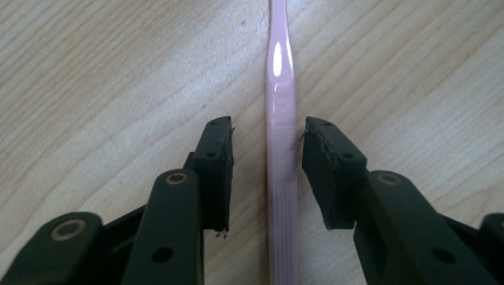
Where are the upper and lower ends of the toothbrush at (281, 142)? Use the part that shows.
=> (277, 0) and (284, 284)
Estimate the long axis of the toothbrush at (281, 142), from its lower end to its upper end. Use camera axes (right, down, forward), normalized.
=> x=-0.03, y=-1.00, z=-0.07
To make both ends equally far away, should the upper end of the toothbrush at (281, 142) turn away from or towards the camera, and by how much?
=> turn it 5° away from the camera
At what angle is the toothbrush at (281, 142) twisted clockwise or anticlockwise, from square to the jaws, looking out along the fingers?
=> 2° anticlockwise
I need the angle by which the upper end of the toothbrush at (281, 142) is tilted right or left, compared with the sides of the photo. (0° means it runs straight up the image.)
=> 1° left
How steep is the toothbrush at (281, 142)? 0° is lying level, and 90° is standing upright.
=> 1°
